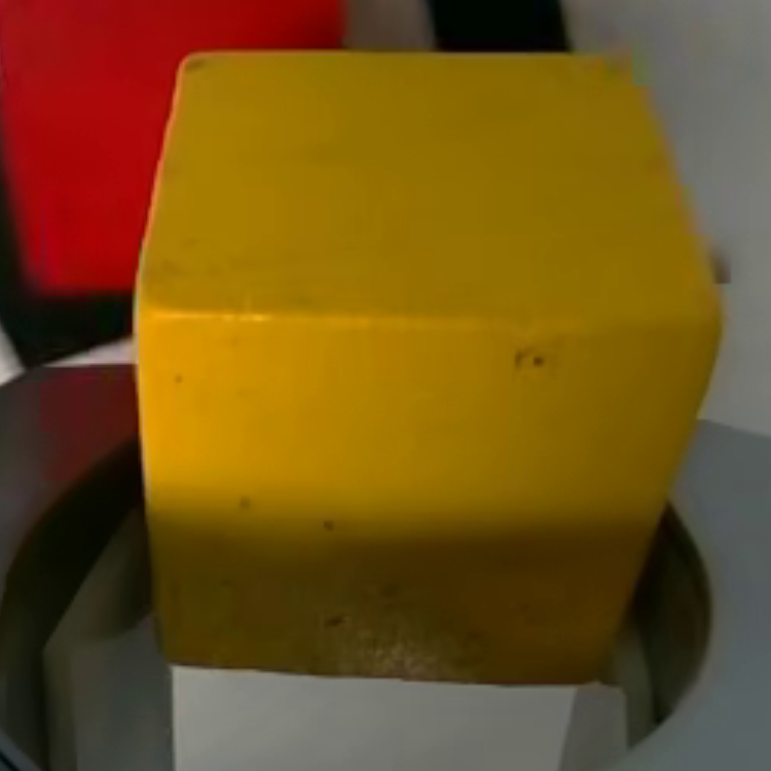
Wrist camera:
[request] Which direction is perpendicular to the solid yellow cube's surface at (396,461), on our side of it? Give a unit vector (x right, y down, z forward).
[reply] (0.01, 0.57, -0.82)
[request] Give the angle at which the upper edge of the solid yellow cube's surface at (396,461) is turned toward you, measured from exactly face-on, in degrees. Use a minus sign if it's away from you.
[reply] 38
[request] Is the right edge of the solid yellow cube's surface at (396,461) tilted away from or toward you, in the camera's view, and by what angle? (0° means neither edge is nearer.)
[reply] Away by 1 degree
